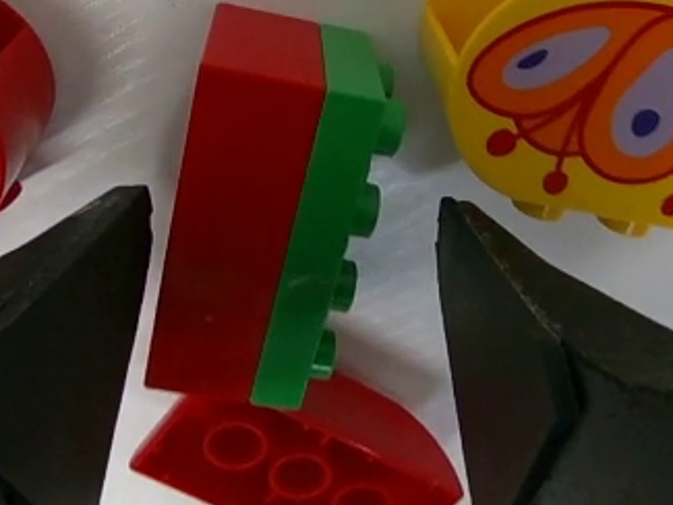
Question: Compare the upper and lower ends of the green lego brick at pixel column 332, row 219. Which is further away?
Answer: The lower end

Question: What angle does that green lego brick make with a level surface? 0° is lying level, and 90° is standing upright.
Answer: 0 degrees

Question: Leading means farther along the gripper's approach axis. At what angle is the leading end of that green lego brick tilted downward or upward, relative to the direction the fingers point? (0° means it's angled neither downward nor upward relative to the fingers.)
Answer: 63 degrees upward

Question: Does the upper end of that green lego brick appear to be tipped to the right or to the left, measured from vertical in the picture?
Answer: To the right

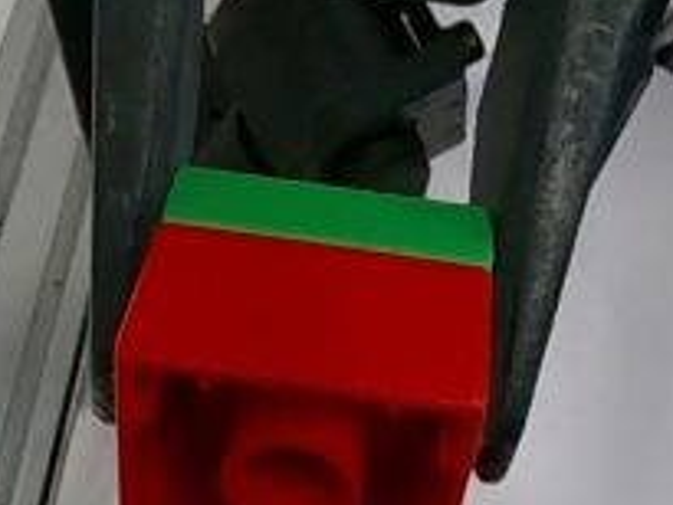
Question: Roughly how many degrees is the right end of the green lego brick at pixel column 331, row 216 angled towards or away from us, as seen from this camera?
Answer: 2 degrees towards us

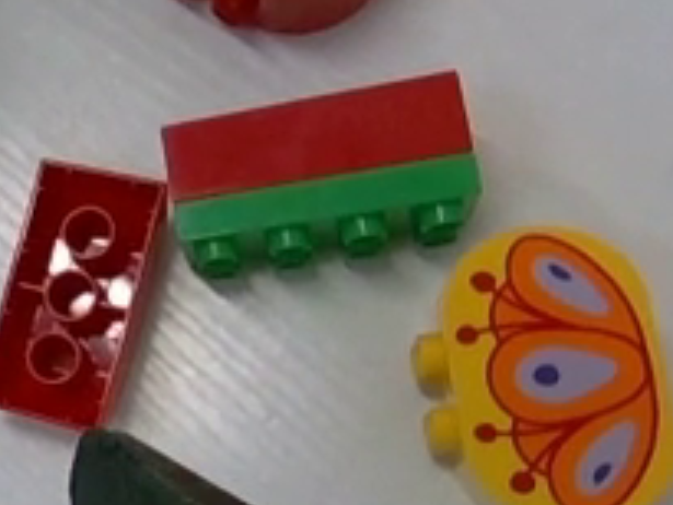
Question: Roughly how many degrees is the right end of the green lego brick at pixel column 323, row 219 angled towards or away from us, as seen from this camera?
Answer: 3 degrees away from us

